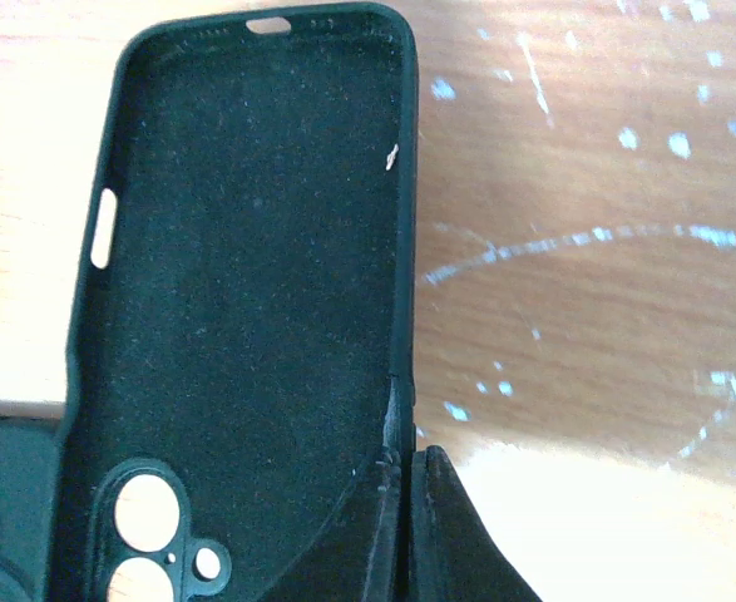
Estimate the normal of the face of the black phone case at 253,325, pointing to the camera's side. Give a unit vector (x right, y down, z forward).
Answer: [-0.20, -0.17, -0.96]
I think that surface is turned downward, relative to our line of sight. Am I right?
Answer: no
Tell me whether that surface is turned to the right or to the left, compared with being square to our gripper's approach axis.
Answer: left
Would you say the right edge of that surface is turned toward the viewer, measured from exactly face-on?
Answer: yes
